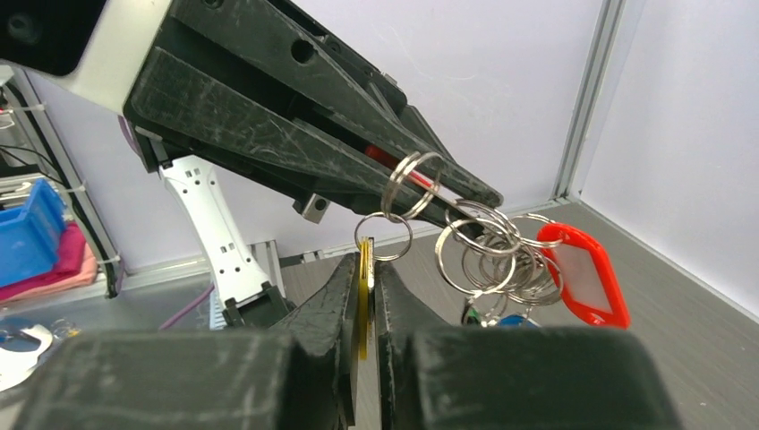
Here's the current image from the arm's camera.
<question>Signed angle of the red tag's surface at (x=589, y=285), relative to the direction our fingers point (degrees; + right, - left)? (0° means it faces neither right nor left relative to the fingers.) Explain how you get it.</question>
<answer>Normal (right, down, forward): (-0.64, 0.68, -0.36)
Fingers: (-0.01, -0.76, 0.65)
Result: -41</answer>
